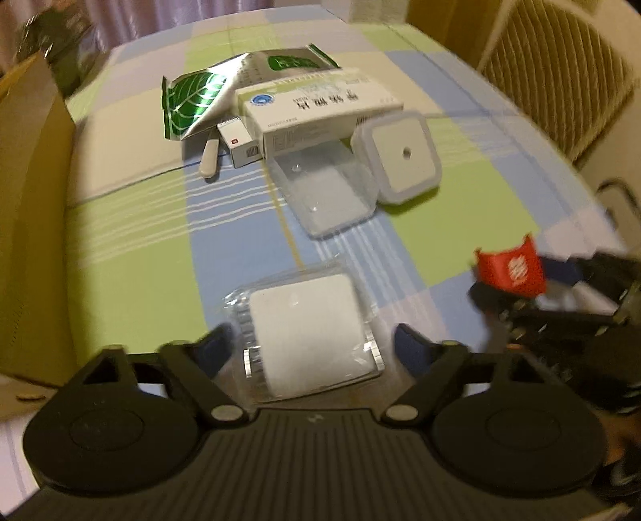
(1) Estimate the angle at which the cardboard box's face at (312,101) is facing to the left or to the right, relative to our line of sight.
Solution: 6 deg to the right.
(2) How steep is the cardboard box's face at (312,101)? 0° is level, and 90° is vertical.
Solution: 2 deg.
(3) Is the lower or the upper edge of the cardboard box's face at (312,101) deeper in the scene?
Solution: The upper edge.
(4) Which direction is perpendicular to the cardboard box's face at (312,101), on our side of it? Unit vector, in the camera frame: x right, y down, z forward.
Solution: [0.08, -0.47, -0.88]
